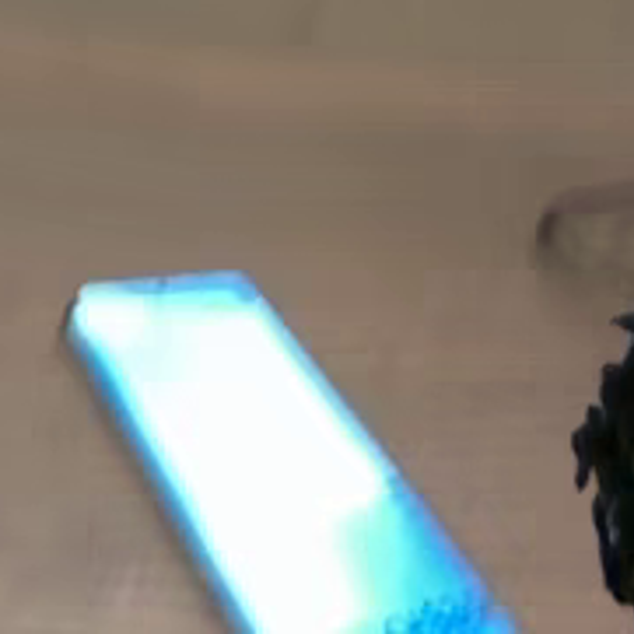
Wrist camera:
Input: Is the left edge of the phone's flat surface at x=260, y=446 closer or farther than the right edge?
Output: closer
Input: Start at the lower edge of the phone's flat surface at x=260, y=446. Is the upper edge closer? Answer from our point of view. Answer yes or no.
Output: no
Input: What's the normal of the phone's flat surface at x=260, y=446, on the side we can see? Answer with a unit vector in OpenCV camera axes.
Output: [0.31, -0.76, -0.57]
